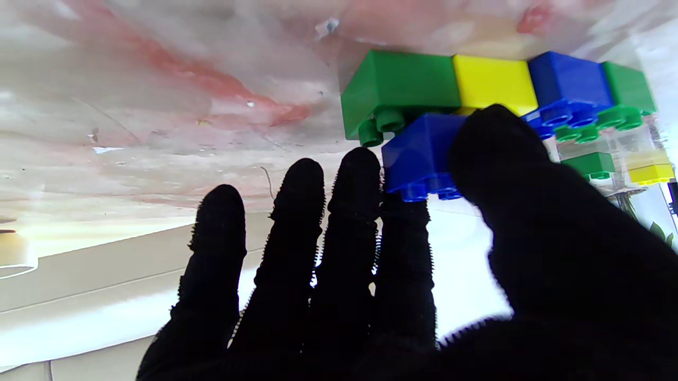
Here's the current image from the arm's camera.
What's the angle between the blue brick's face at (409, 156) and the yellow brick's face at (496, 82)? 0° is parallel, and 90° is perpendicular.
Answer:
85 degrees
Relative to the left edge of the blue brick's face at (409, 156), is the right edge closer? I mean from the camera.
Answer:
Yes
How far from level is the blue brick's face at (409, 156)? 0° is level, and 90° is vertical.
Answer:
86 degrees
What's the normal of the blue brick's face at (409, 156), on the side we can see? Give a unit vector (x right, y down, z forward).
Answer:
(-0.94, -0.04, -0.35)
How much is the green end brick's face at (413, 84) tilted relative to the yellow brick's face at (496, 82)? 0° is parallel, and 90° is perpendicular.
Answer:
2 degrees
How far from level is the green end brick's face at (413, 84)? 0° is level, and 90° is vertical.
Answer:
85 degrees
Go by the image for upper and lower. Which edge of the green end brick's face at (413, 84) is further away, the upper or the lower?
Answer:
Upper
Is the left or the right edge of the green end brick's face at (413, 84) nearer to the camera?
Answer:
Left
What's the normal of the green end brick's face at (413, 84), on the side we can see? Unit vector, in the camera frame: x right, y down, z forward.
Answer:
(0.30, -0.13, -0.95)
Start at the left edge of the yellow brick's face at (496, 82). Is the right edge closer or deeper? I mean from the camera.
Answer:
Deeper
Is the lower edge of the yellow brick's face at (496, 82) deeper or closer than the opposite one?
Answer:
Closer
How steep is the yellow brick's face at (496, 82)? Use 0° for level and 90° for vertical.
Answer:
86 degrees
